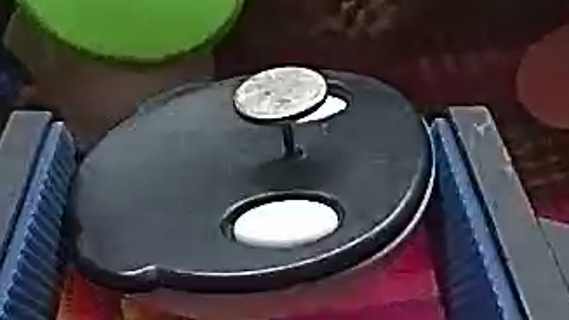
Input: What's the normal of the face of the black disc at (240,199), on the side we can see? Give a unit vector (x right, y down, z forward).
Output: (-0.11, -0.68, -0.73)
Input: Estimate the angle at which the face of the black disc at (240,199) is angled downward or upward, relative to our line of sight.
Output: Up by 41°.
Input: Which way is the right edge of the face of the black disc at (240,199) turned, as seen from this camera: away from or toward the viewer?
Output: Toward.
